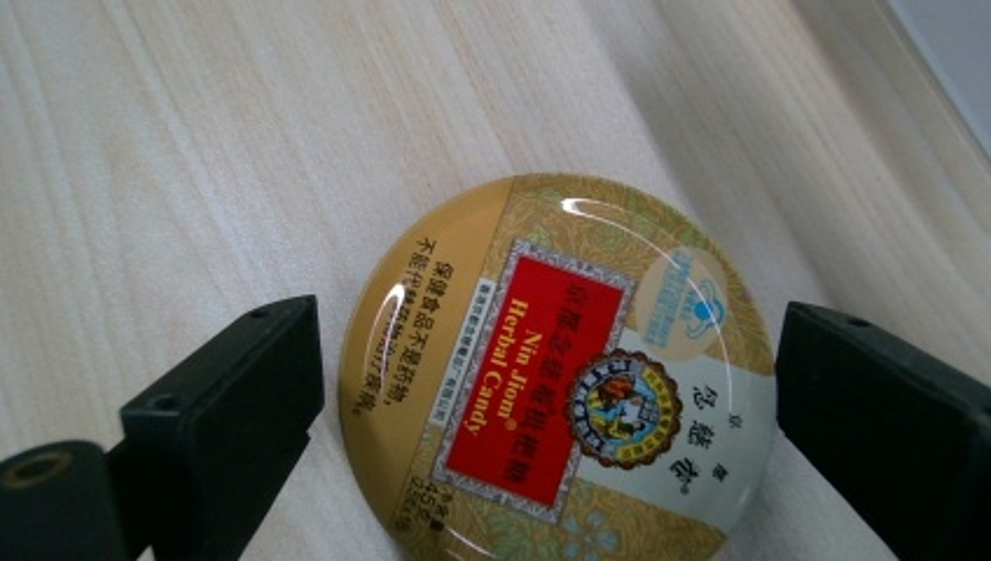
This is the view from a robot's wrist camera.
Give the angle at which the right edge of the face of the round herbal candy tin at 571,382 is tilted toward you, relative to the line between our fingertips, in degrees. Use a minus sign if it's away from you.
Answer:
2
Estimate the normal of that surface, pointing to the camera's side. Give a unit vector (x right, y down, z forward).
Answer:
x=-0.02, y=-0.14, z=-0.99
